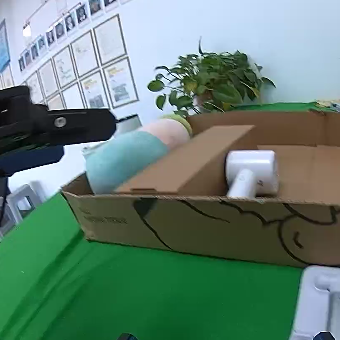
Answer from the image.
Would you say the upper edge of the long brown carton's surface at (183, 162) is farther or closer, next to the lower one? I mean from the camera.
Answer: Farther
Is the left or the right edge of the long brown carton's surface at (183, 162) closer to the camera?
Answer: The right edge
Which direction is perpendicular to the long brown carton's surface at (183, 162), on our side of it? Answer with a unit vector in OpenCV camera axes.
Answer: (-0.22, -0.92, -0.32)
